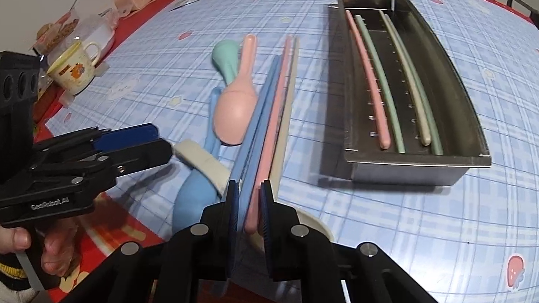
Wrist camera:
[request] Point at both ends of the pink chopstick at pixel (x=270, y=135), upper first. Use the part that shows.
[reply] (x=289, y=36) and (x=247, y=234)
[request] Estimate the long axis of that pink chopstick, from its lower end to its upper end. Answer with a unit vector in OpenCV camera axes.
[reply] x=0.17, y=-0.80, z=0.57
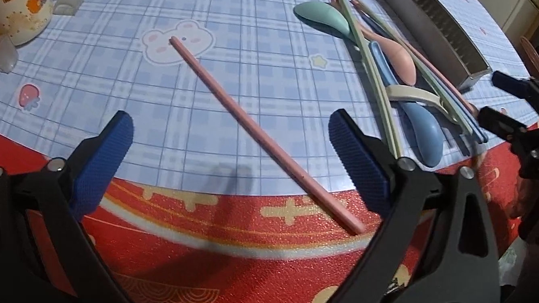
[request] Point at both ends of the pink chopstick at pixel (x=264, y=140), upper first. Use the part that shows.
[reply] (x=170, y=37) and (x=363, y=233)
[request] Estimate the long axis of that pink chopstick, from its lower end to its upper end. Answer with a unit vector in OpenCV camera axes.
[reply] x=-0.69, y=-0.72, z=0.10
